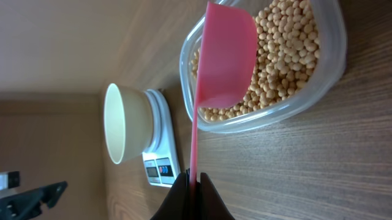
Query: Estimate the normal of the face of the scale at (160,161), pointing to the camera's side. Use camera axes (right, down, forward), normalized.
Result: [-0.79, 0.14, -0.60]
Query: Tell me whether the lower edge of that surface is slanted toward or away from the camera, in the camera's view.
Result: Away.
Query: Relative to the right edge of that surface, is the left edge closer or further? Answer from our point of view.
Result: Further.
